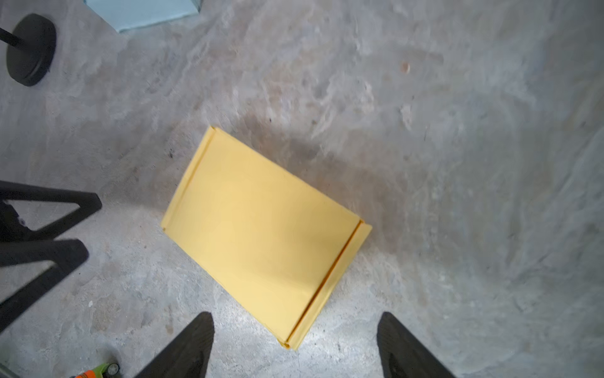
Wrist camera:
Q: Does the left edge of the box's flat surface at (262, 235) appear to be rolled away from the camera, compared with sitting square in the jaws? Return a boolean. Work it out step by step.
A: Normal (right, down, forward): x=-0.26, y=-0.15, z=-0.96
Line between the fingertips: x=1.00, y=0.00, z=0.06
Result: True
